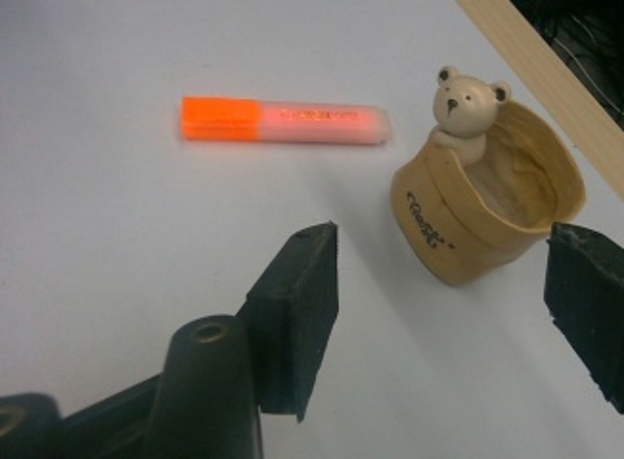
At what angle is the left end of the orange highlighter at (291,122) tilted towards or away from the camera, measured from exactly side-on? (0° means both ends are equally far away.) towards by 6°
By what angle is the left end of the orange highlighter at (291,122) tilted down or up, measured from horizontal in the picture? up by 2°
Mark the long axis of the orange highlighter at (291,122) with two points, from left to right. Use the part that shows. (181,118) and (389,126)
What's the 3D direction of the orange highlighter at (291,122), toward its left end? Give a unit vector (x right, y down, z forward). [-0.99, 0.04, -0.13]
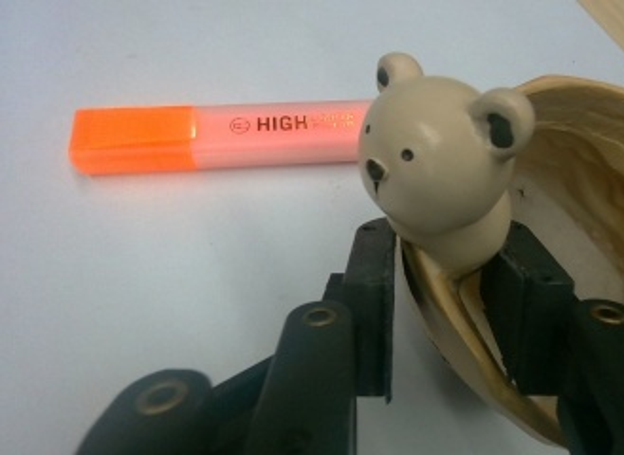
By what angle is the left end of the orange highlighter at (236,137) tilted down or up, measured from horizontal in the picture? down by 2°
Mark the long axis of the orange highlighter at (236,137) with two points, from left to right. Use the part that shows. (67,142) and (370,132)
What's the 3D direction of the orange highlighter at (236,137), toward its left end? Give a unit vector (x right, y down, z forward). [-1.00, 0.08, 0.00]
